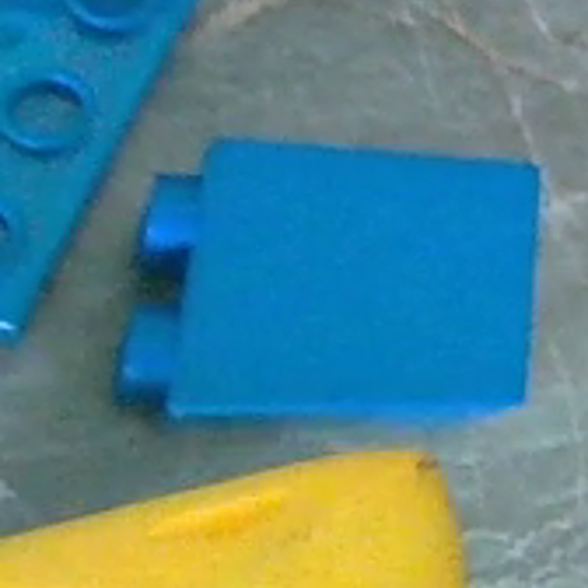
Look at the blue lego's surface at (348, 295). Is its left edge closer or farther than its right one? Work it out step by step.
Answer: Normal (right, down, forward): x=0.11, y=-0.12, z=-0.99
Result: closer
